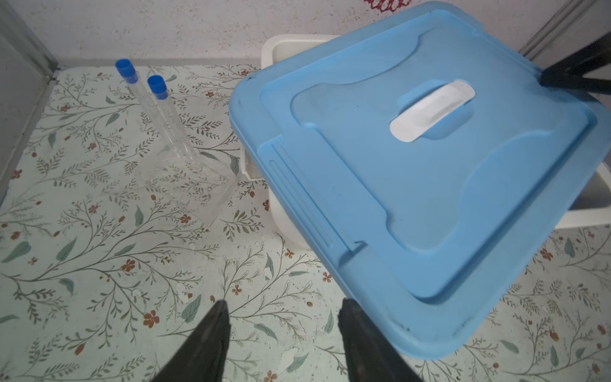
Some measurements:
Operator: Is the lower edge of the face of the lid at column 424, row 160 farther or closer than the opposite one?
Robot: Closer
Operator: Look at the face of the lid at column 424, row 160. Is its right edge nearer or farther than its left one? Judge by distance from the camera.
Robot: Farther
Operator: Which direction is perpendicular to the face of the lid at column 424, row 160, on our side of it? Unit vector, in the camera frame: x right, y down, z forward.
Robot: [0.15, -0.43, -0.89]
